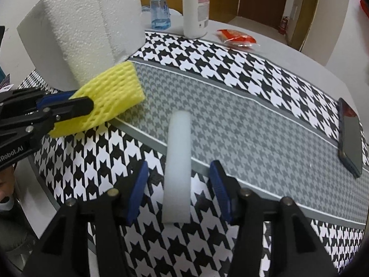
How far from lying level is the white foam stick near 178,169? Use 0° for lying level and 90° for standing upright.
1 degree
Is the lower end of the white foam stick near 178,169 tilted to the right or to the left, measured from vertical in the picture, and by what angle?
to the left by 3 degrees
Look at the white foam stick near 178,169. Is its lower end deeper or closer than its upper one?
closer
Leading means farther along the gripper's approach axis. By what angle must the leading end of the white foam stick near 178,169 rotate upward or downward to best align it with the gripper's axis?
turn it downward by 42 degrees
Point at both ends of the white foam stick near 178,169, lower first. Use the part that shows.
175,228 and 180,110
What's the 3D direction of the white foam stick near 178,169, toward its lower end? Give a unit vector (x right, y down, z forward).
(-0.02, 0.89, -0.47)
